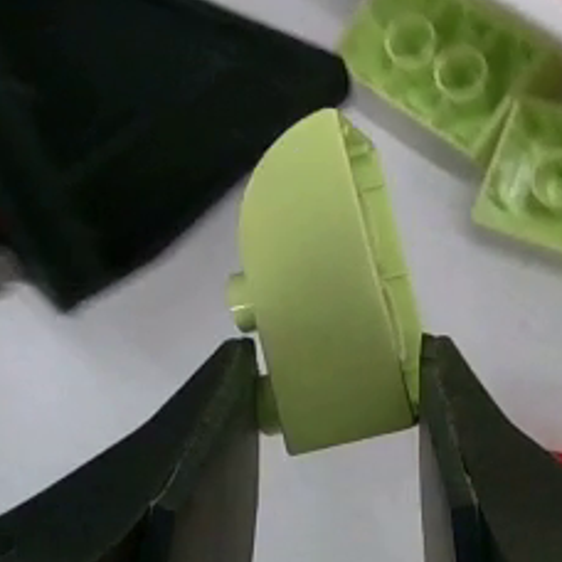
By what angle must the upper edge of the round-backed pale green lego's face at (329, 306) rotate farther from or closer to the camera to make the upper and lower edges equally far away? turn it 3 degrees farther from the camera
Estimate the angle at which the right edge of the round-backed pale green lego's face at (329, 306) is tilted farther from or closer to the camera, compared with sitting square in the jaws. 13 degrees closer
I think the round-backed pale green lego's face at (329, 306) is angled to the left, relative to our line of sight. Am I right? yes
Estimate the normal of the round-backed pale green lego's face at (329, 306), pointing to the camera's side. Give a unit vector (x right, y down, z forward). x=-0.32, y=0.03, z=-0.95
